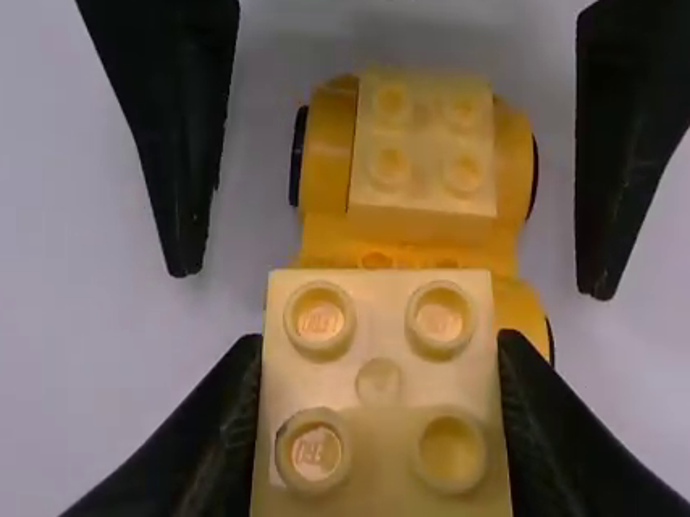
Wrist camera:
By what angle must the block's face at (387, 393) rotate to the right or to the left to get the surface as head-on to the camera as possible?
Turn it to the left by 4 deg
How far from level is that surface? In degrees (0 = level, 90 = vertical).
6 deg
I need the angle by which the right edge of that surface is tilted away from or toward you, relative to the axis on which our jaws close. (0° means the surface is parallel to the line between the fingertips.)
Away from me by 5 deg
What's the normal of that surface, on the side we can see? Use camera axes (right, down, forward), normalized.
x=0.01, y=-0.27, z=-0.96
